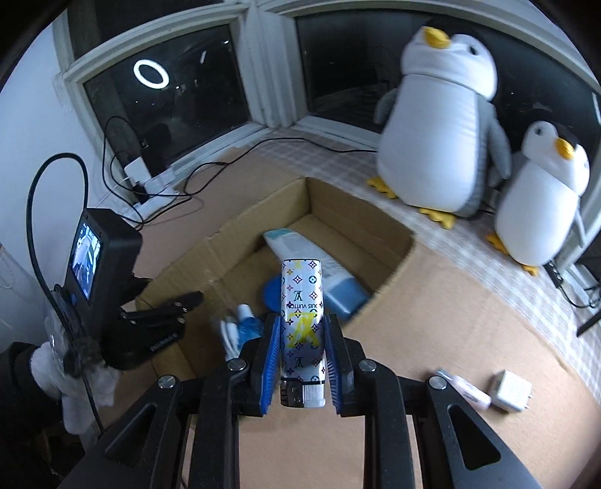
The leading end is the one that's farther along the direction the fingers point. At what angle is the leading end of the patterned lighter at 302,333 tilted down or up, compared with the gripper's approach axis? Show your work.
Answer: Ends: upper 302,259; lower 303,407
Axis, lower to upper (right, down, forward): x=0.00, y=-0.90, z=0.43
Fingers: x=0.00, y=-0.19, z=0.98
Result: 54 deg up
